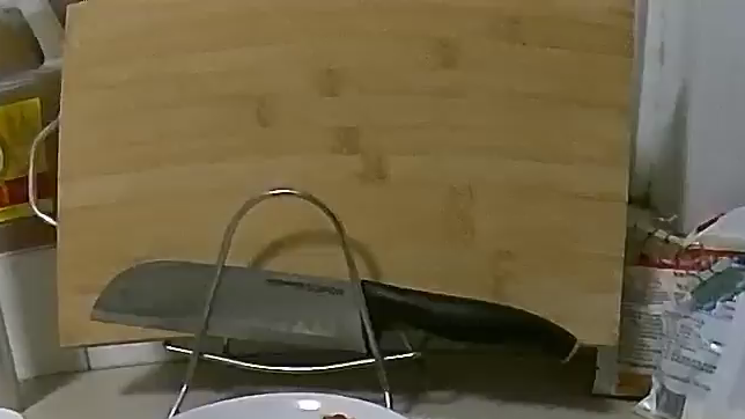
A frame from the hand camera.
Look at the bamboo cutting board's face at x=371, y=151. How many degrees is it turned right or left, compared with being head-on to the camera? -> left by 5°
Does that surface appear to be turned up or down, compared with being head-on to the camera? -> up
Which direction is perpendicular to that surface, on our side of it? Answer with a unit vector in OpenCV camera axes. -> [-0.09, -0.11, -0.99]
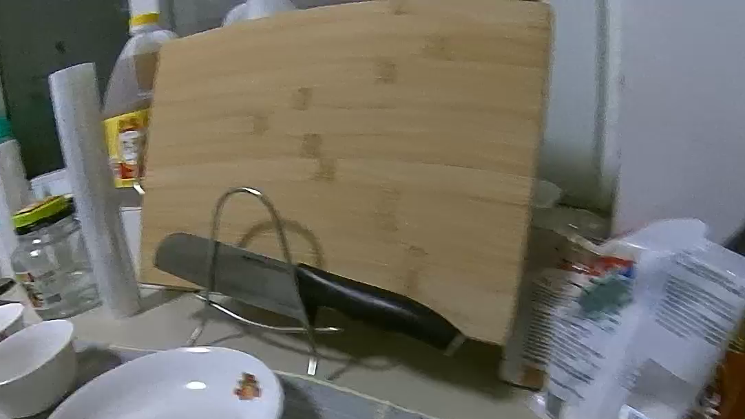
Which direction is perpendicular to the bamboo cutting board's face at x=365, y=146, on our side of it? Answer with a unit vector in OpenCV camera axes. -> [-0.43, -0.08, -0.90]
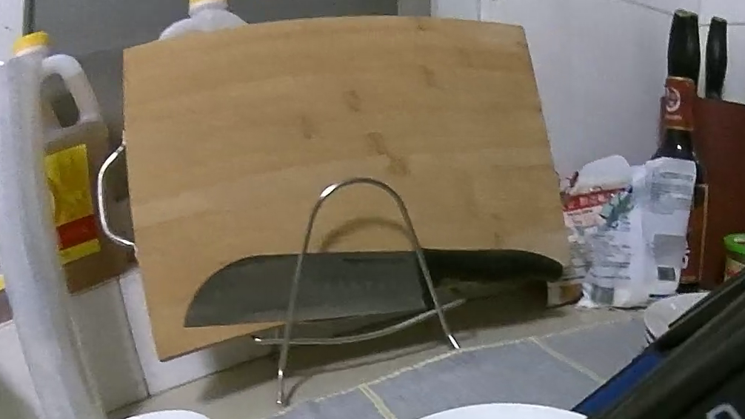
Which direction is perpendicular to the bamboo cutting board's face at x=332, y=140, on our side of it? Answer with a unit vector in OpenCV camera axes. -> [0.30, -0.25, -0.92]
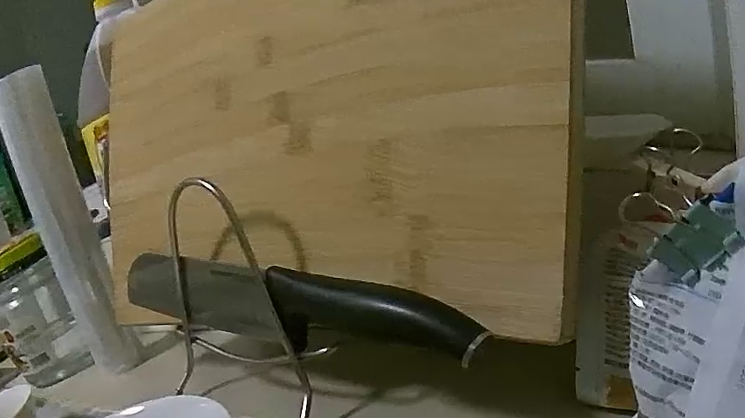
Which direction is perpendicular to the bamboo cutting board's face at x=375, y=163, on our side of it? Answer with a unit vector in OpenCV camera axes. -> [-0.63, -0.04, -0.77]
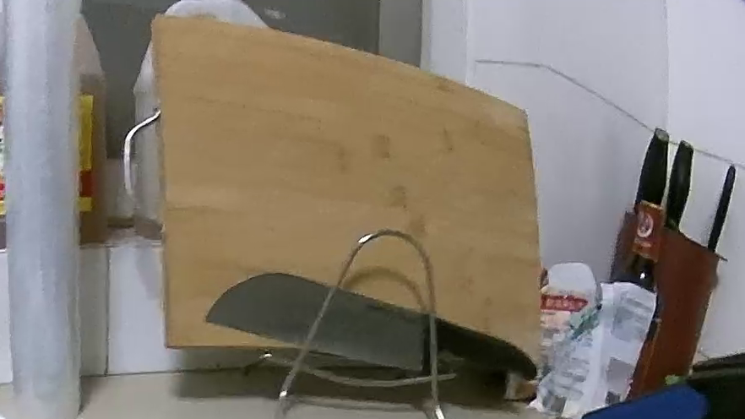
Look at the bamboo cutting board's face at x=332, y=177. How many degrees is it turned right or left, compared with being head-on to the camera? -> right by 31°
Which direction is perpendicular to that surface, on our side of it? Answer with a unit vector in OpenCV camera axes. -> [0.56, -0.18, -0.81]
